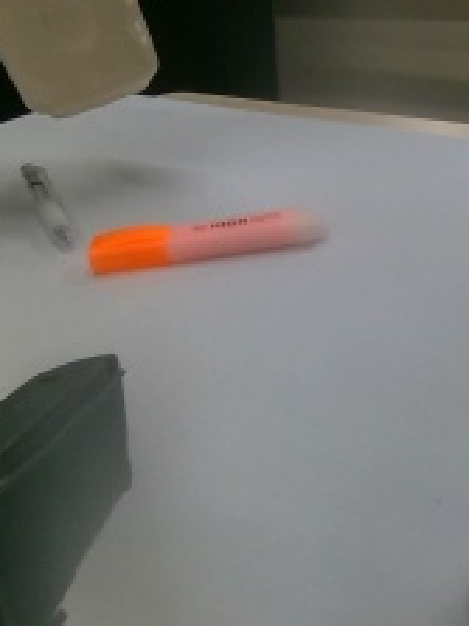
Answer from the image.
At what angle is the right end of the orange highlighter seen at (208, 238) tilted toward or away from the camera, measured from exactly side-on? toward by 6 deg
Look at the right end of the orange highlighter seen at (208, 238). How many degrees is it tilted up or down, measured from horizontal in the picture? up by 8 deg
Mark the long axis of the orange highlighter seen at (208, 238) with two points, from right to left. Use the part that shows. (320, 223) and (88, 254)
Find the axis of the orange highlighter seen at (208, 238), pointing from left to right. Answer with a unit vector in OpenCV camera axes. x=0.99, y=-0.15, z=-0.07
